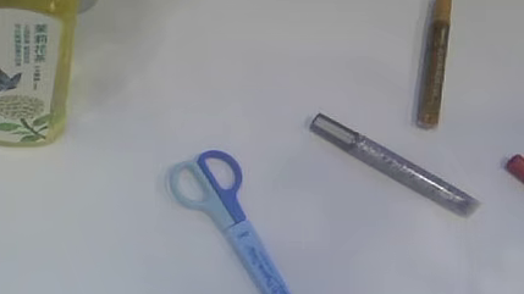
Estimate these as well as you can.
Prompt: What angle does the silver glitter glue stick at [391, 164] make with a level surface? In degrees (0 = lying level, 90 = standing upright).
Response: 0°

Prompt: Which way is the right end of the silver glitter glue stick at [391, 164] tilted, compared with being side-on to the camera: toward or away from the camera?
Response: away

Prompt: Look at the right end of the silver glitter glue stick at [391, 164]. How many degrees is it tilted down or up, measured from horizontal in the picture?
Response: 30° down

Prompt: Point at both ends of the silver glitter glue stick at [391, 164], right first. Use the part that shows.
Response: [474, 211] and [313, 120]

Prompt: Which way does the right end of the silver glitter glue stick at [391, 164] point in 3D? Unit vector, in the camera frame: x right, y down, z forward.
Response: [0.86, 0.51, 0.09]

